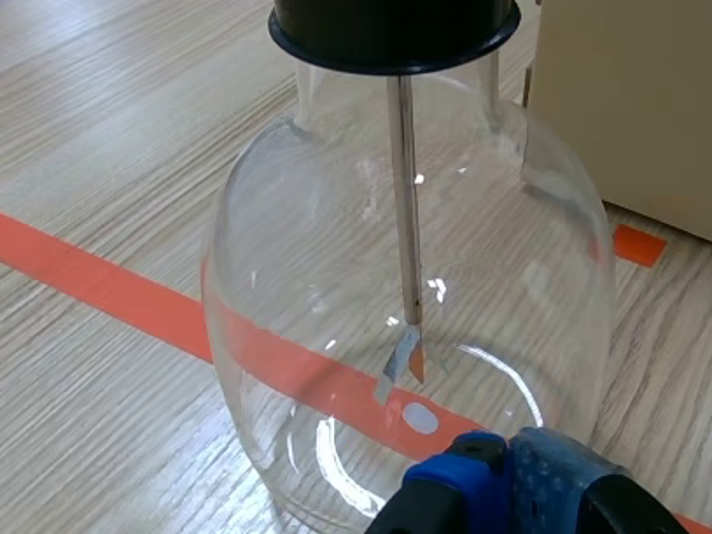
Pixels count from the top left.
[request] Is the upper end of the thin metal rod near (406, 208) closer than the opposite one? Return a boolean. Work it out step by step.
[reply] Ends: upper (398, 77); lower (413, 326)
Axis, lower to upper (right, down, forward): x=-0.09, y=-0.93, z=-0.36
Result: true
